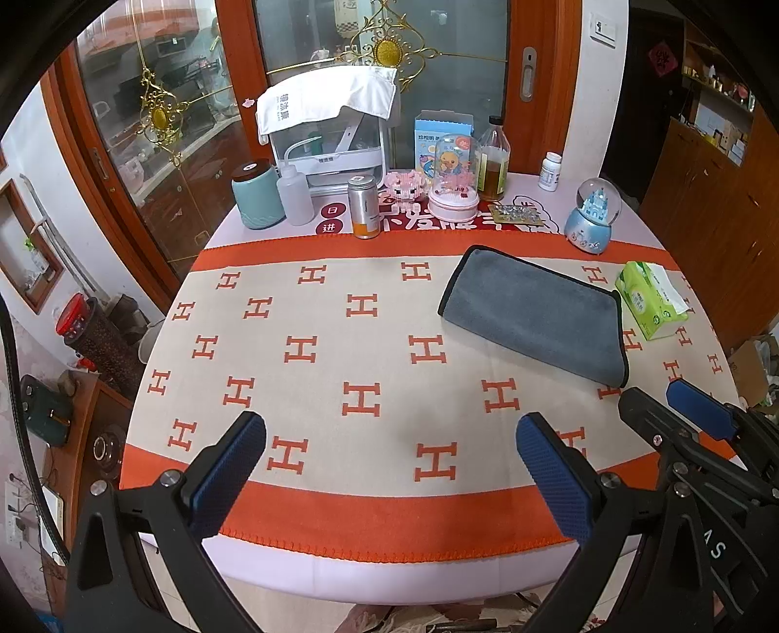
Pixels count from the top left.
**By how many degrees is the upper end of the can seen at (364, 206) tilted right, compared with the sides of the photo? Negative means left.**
-5

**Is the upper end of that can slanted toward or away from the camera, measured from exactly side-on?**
toward

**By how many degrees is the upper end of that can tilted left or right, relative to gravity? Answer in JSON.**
{"direction": "right", "degrees": 2}

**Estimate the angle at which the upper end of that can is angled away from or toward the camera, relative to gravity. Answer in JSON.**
{"direction": "away", "degrees": 7}

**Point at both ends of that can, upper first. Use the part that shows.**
(361, 175) and (367, 238)

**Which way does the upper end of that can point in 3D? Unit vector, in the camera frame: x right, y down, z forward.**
(-0.04, -0.71, -0.71)

